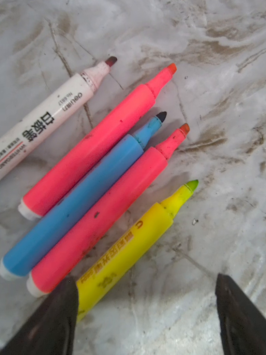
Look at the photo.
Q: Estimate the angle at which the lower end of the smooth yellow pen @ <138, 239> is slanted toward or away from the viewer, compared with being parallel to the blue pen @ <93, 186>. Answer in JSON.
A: {"direction": "toward", "degrees": 1}
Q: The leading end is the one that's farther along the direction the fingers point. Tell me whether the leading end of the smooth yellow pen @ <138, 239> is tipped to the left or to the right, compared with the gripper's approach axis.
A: Right
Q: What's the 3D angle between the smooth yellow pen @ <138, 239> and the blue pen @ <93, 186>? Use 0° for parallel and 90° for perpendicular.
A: 3°
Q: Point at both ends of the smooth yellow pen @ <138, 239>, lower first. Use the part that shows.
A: <70, 310> and <196, 179>
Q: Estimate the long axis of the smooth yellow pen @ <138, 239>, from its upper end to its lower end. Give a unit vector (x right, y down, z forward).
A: x=-0.74, y=0.67, z=-0.08
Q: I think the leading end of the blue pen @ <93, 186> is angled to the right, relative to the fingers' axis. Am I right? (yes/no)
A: Yes
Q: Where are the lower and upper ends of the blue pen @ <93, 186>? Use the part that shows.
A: <3, 278> and <165, 112>
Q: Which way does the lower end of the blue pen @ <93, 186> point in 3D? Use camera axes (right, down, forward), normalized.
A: x=-0.71, y=0.70, z=-0.07
